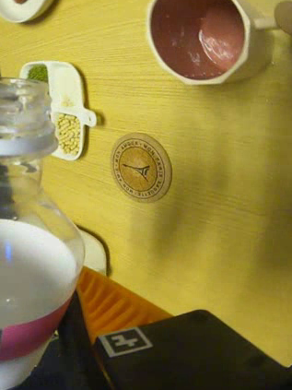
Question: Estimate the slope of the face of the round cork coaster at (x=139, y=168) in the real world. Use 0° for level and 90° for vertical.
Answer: 2 degrees.

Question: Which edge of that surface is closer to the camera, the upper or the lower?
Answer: Upper.

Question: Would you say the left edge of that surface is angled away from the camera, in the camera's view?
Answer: Yes.

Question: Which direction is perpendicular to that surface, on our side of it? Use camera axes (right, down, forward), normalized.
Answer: (-0.59, 0.30, -0.75)

